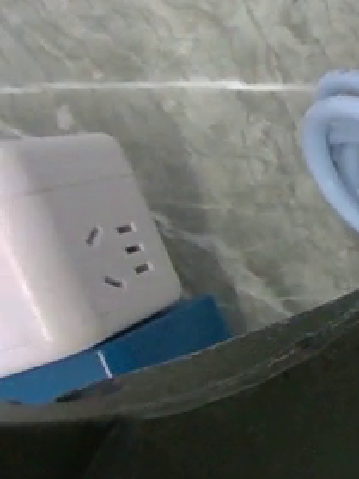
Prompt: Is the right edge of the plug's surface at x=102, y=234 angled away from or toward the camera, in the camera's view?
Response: away from the camera

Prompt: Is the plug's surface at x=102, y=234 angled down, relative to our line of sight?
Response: no

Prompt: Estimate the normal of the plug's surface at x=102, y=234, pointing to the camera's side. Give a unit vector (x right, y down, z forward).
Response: [0.79, -0.30, -0.54]

